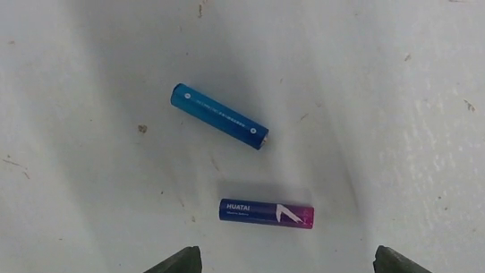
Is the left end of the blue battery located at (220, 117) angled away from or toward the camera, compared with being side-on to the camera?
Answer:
away
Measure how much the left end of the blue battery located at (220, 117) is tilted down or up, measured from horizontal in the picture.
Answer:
27° up
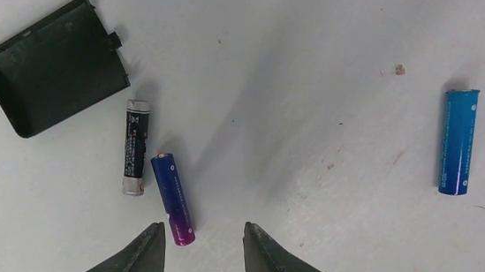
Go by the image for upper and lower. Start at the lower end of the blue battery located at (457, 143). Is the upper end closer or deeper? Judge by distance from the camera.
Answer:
closer
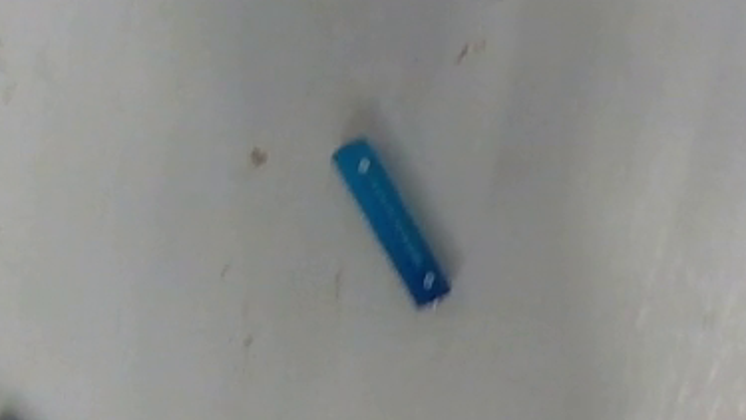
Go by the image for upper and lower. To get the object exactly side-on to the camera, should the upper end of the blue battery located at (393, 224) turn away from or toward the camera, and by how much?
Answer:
turn it 4° toward the camera
